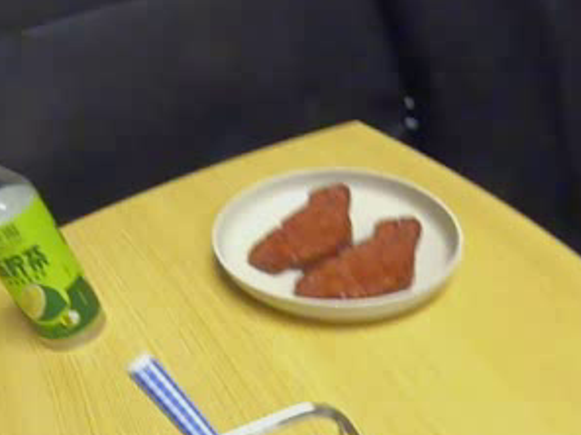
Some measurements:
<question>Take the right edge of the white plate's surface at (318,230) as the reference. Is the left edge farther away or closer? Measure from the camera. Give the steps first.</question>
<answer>Normal (right, down, forward): [-0.19, -0.78, -0.59]
Result: farther away</answer>
